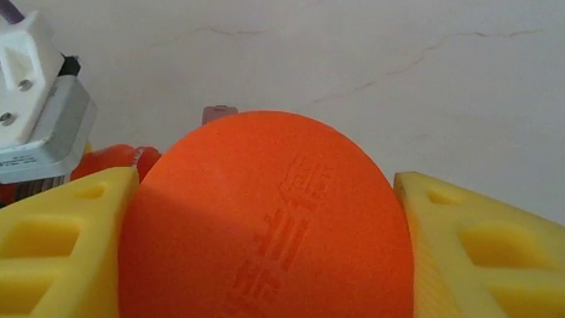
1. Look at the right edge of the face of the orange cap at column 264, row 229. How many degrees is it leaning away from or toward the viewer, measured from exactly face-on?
2 degrees away.
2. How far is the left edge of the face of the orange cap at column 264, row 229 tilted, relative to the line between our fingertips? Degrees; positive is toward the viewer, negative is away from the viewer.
2
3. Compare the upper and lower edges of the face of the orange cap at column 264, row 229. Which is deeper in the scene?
Upper.
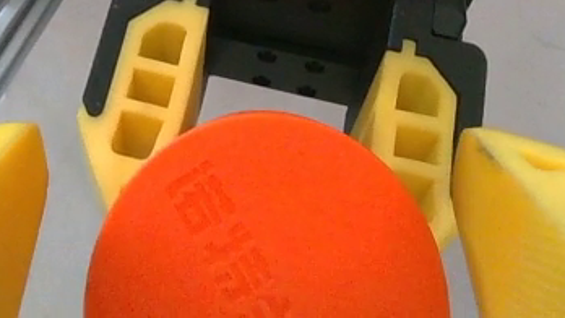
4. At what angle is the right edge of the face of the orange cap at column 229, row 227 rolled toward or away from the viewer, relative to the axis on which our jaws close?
3 degrees toward.
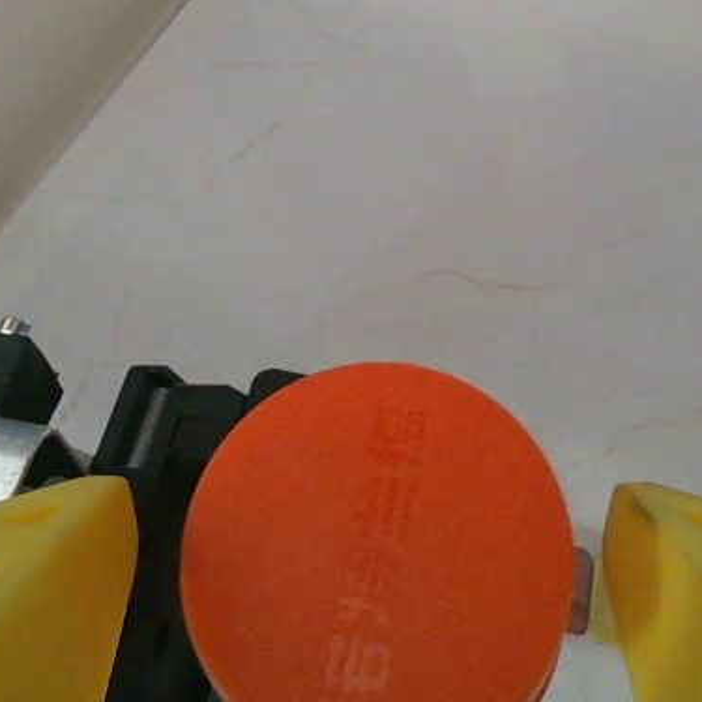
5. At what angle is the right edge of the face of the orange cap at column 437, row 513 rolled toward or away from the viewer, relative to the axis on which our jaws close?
8 degrees toward.
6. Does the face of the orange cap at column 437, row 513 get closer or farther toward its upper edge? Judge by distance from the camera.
Farther.
